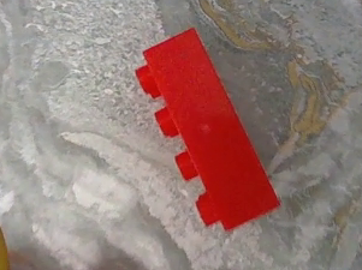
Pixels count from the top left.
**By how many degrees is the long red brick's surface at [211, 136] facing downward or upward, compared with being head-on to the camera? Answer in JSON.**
{"direction": "none", "degrees": 0}

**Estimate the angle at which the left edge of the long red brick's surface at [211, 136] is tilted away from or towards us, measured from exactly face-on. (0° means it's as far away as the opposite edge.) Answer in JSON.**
{"direction": "away", "degrees": 1}

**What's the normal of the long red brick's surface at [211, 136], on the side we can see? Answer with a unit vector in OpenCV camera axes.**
[-0.08, -0.01, -1.00]

